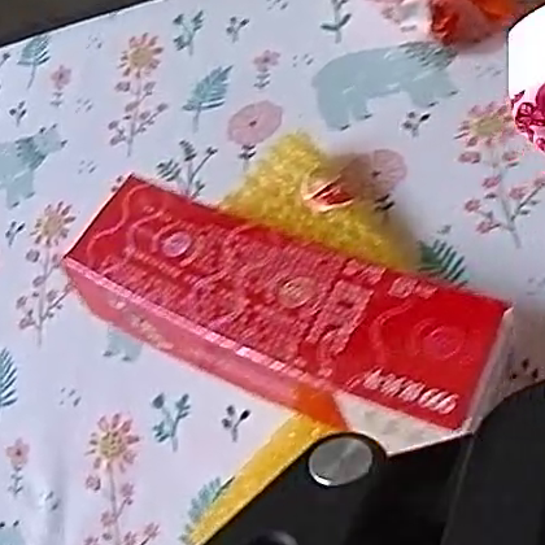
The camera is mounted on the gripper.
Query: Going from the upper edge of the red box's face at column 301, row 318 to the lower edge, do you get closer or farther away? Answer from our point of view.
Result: Closer
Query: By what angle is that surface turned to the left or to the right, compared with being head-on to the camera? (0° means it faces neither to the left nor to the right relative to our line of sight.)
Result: Left by 19°
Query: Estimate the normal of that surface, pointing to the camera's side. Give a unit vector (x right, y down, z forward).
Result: [-0.29, -0.59, -0.76]
